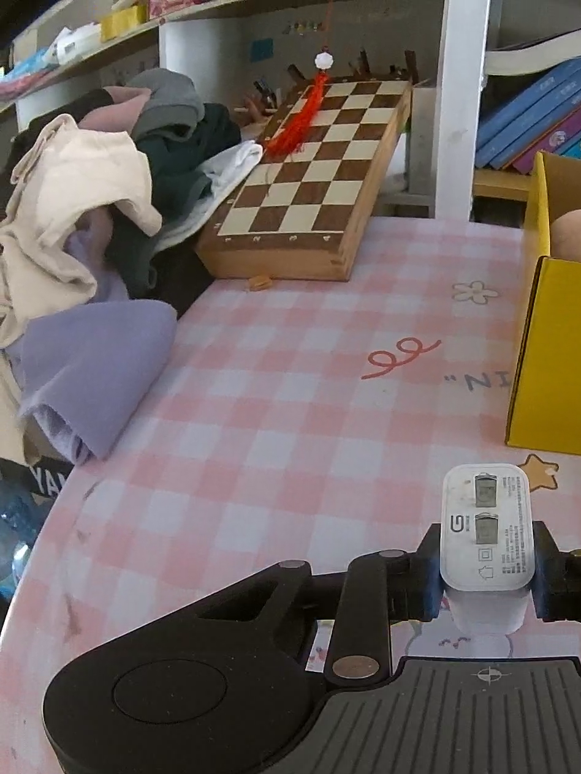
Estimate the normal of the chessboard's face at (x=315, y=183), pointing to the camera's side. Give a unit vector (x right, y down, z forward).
(-0.33, -0.37, -0.87)
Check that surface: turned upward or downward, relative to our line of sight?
Up
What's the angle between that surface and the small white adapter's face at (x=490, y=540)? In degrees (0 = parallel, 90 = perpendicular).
25 degrees
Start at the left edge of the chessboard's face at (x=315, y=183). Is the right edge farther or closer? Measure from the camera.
Closer
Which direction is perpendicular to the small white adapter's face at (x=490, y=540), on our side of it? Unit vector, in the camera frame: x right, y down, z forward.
(-0.32, -0.73, -0.61)
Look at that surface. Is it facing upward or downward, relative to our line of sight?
Up
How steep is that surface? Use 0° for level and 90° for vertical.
7 degrees
